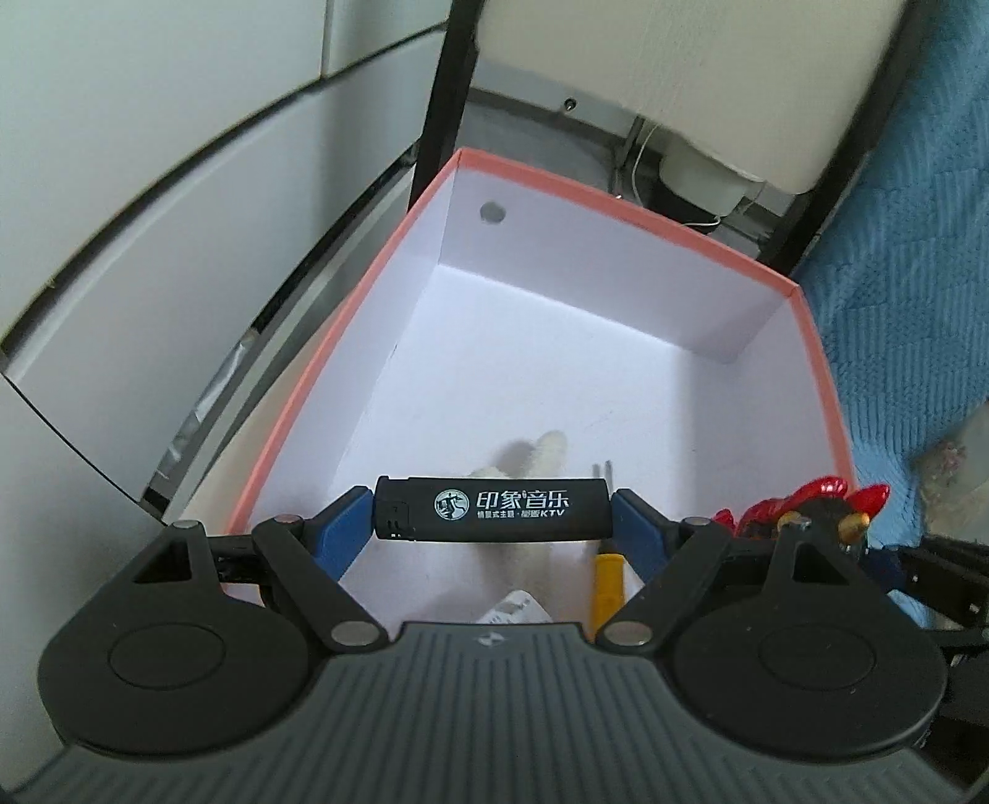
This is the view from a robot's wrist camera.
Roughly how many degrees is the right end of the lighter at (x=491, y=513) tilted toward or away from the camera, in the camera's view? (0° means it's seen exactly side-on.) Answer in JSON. {"direction": "away", "degrees": 4}
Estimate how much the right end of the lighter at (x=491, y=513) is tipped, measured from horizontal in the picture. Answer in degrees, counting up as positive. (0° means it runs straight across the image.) -1
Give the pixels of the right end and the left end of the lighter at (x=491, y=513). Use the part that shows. (x=611, y=512) and (x=371, y=509)
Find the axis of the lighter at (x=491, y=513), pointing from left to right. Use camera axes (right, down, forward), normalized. x=1.00, y=0.02, z=0.06
